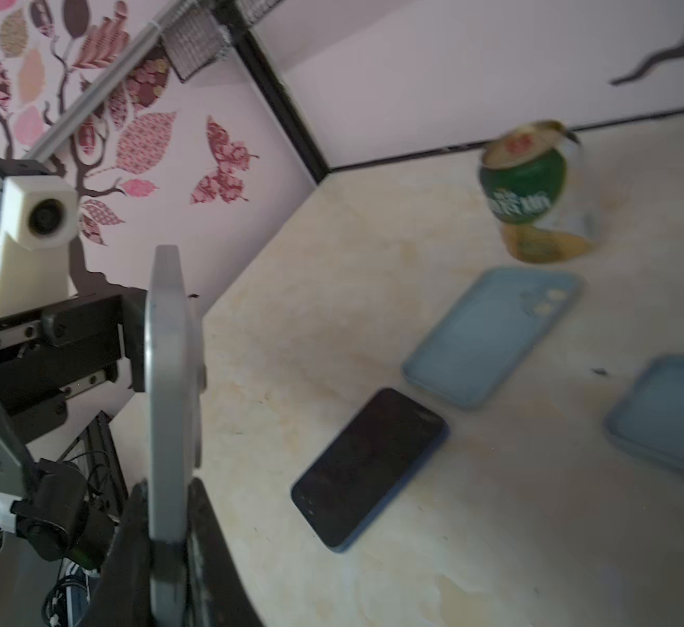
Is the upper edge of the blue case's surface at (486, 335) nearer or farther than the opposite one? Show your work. Normal (right, down, forward): x=-0.44, y=-0.65, z=-0.62
Result: farther
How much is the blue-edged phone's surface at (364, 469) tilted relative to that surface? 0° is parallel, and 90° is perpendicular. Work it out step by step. Normal (right, down, forward): x=-0.46, y=-0.64, z=-0.61
Other normal: x=-0.44, y=-0.65, z=-0.62
Result: 2 degrees
